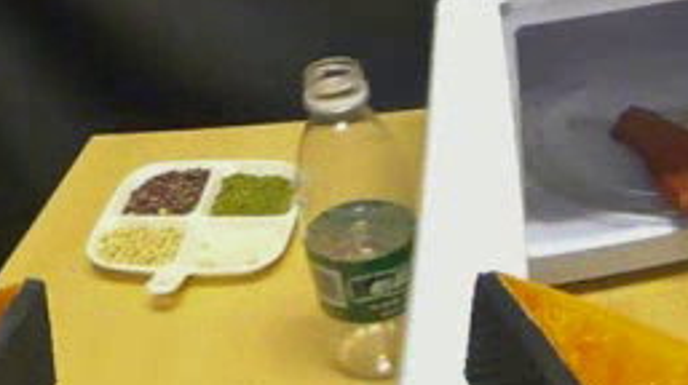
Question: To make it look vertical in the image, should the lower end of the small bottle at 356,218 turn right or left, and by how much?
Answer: turn it left by 7°

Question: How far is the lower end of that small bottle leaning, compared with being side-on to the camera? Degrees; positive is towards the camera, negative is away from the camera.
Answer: -29

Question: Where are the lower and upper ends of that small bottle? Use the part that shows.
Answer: 375,379 and 335,57

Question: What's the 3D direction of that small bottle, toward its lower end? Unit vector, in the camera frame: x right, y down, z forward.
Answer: [0.10, 0.90, 0.43]

